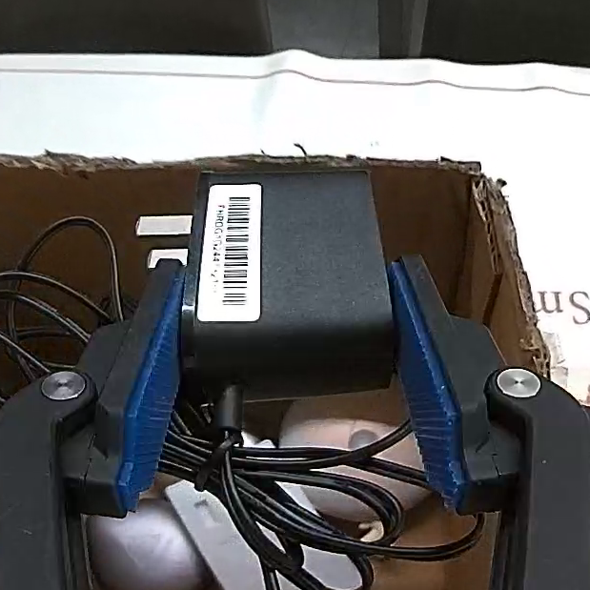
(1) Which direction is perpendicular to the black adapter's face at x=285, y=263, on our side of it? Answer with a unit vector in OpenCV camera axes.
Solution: [-0.01, -0.52, -0.86]
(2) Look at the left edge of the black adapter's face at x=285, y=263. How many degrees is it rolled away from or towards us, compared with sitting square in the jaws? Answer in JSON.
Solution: {"direction": "away", "degrees": 1}
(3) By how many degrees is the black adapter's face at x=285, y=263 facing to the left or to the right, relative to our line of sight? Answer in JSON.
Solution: {"direction": "left", "degrees": 1}
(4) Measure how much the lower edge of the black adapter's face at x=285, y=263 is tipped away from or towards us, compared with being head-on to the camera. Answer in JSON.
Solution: {"direction": "towards", "degrees": 34}
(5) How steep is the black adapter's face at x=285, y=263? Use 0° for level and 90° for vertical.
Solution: 6 deg
